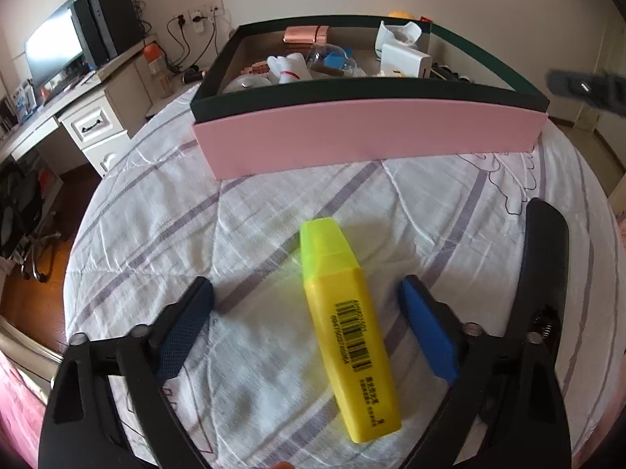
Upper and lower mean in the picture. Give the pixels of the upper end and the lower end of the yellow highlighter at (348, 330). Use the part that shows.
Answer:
(317, 218) and (376, 438)
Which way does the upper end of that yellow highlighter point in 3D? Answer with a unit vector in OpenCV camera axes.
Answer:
[-0.23, -0.87, 0.44]
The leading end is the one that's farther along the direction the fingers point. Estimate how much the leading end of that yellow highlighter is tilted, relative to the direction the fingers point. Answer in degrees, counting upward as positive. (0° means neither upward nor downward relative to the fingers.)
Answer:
41
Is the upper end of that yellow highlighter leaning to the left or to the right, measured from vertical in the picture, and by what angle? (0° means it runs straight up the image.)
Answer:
15° to the left
